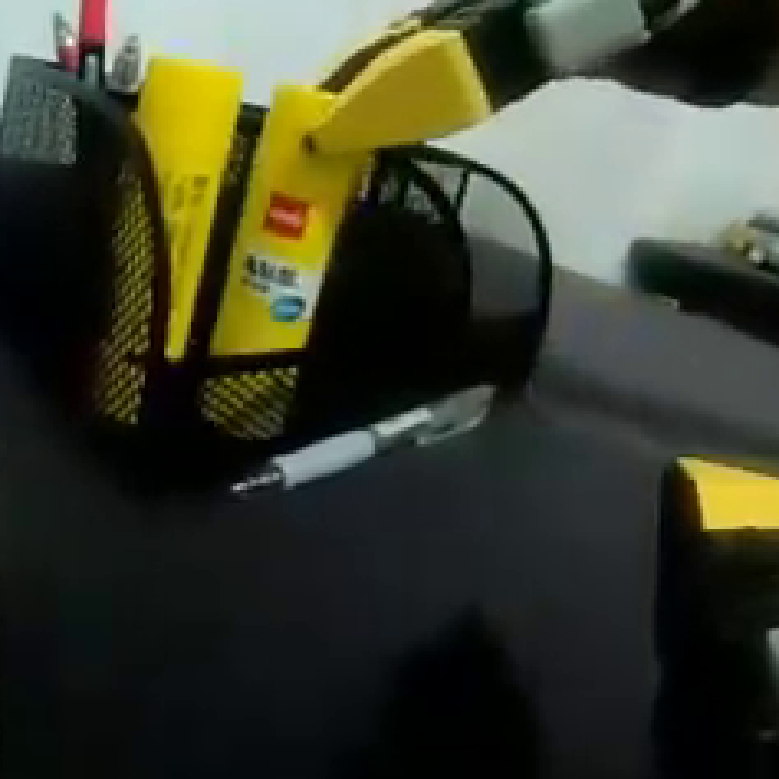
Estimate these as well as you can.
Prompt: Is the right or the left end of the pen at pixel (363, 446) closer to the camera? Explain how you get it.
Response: Ends: right (494, 397); left (230, 488)
Axis, left to right (right, down, forward): [0.62, -0.17, 0.77]
Result: Left.

